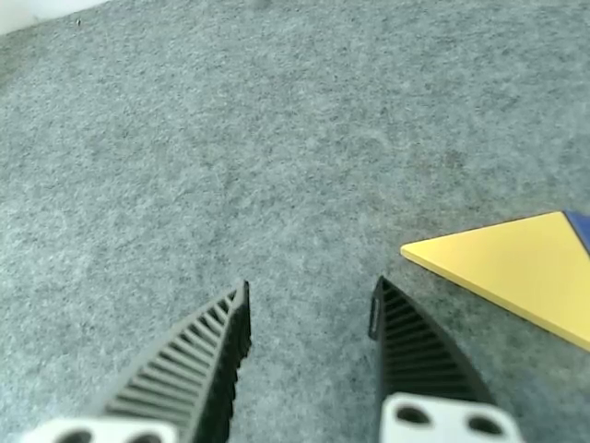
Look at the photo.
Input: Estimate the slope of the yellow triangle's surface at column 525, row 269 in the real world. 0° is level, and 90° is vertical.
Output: 3 deg.
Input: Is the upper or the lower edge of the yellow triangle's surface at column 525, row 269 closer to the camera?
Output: The lower edge.
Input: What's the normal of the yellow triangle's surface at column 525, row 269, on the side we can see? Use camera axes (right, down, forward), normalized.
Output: [-0.20, -0.55, -0.81]
